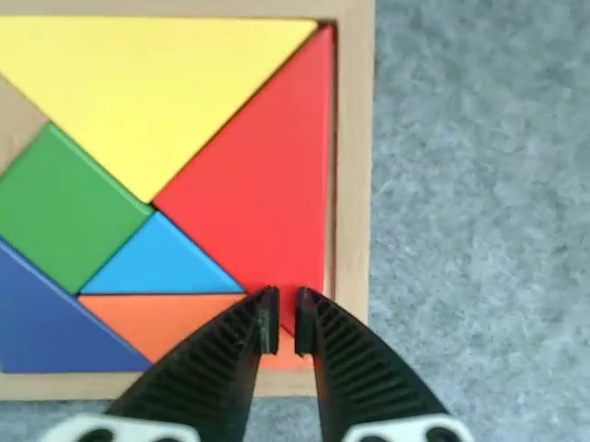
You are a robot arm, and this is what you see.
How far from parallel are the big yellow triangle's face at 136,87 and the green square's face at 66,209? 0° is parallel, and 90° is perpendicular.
2°
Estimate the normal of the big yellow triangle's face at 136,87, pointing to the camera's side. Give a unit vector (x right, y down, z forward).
(0.01, 0.16, -0.99)
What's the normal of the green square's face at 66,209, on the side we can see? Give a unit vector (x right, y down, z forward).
(0.02, 0.20, -0.98)
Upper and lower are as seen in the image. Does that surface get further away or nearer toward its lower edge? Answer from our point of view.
Further away
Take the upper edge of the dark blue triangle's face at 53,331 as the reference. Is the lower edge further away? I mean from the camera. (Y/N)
Y
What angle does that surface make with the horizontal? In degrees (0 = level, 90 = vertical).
3°
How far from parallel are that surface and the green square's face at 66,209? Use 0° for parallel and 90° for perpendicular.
4°
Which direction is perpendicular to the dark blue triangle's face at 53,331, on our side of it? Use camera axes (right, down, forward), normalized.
(-0.02, 0.26, -0.97)
